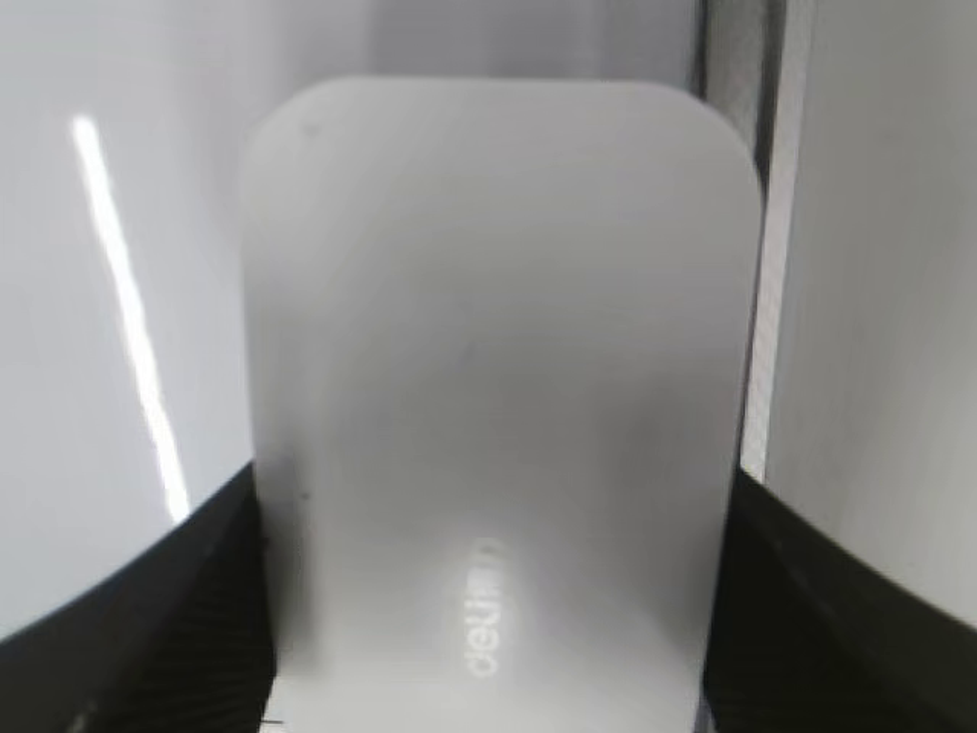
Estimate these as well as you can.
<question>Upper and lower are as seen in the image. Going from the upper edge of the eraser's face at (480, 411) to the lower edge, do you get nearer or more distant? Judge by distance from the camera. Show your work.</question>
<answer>Normal (right, down, forward): [-0.01, 0.33, -0.94]
Result: More distant.</answer>
